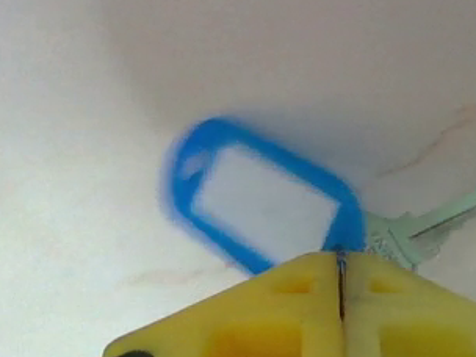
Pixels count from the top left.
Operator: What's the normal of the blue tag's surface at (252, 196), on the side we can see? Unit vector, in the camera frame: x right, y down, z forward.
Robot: (-0.35, 0.37, -0.86)
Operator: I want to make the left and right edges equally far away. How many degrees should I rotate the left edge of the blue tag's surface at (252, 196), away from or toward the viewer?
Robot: Turn it toward the viewer by 21°.
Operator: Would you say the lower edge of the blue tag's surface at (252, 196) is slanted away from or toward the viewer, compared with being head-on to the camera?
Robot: Away.
